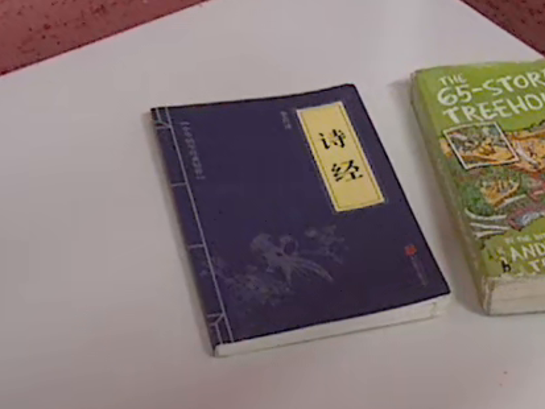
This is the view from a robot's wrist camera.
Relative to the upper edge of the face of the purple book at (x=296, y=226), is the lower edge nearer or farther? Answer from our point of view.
Nearer
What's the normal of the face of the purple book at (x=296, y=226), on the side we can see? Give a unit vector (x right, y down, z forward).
[-0.02, -0.73, -0.68]
